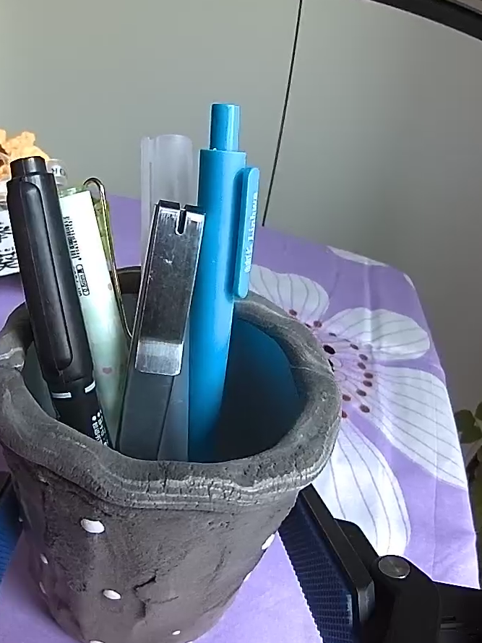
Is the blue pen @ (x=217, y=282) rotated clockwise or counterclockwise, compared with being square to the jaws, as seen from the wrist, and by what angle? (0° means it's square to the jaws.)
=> 4° clockwise
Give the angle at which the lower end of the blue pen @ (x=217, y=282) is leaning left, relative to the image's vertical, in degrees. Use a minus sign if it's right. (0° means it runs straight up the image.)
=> 6
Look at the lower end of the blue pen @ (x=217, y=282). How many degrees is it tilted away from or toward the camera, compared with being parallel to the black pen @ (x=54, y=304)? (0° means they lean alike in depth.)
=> 0°
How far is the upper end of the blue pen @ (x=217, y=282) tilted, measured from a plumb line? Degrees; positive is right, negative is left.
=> -5
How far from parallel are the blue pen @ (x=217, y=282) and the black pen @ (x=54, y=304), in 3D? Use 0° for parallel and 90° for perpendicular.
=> 14°
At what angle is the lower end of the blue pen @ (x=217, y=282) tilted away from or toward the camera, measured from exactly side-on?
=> 12° away
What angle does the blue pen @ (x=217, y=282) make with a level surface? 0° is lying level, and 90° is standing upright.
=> 73°
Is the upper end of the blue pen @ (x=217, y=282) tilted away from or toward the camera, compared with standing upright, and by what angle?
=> 16° away
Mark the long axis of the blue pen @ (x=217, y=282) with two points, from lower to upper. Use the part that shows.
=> (x=196, y=460) and (x=232, y=104)
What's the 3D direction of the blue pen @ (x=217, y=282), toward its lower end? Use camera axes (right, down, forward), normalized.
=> (-0.13, 0.96, 0.26)
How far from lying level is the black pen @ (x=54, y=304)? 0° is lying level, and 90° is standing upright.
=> 66°
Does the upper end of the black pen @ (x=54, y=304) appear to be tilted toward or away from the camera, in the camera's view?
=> toward
